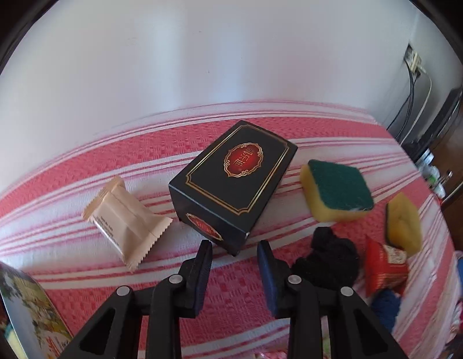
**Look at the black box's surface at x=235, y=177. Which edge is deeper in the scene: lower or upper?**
The upper edge

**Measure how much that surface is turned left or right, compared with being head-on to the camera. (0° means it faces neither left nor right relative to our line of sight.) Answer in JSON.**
{"direction": "right", "degrees": 6}

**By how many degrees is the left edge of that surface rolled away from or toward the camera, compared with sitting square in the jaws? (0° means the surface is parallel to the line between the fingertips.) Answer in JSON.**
{"direction": "toward", "degrees": 3}

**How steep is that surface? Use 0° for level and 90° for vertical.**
2°

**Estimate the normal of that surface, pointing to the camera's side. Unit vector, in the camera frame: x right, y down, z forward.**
(0.06, -0.59, -0.81)

